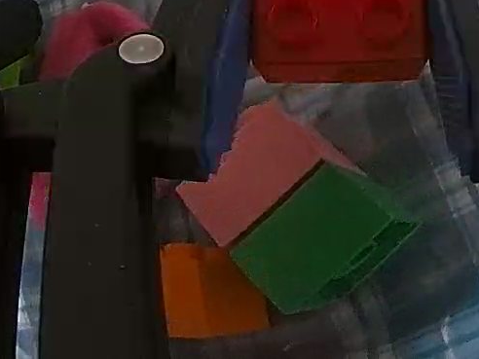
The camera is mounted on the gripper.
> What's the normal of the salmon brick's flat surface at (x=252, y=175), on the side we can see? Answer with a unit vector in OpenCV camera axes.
x=-0.45, y=-0.18, z=-0.87
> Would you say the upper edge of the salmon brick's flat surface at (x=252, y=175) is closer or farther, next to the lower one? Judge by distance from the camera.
Farther.
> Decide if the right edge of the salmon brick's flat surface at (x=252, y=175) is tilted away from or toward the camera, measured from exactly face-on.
Toward the camera.
